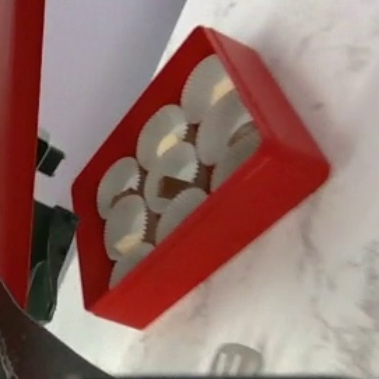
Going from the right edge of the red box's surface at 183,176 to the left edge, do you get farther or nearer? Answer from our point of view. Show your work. Normal (right, down, forward): (-0.76, -0.32, -0.57)
Result: farther
